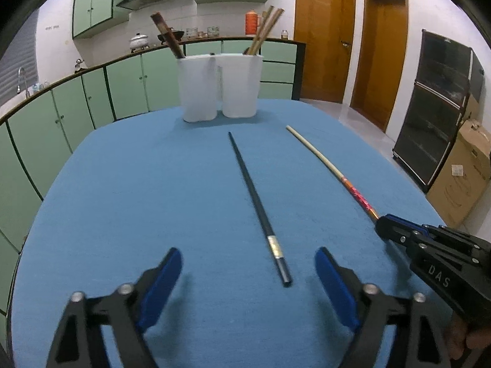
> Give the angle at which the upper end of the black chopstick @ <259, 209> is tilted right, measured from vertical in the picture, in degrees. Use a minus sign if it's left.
-22
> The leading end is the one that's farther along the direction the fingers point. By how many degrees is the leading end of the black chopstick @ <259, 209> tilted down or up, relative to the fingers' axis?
up by 29 degrees
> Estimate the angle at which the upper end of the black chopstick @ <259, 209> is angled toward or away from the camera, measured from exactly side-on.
away by 51 degrees
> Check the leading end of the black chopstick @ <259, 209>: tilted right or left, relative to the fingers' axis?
left
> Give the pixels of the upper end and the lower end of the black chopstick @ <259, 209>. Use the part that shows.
<228, 132> and <290, 286>
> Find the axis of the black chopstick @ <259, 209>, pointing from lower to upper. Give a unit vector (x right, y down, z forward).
x=-0.23, y=-0.61, z=0.76
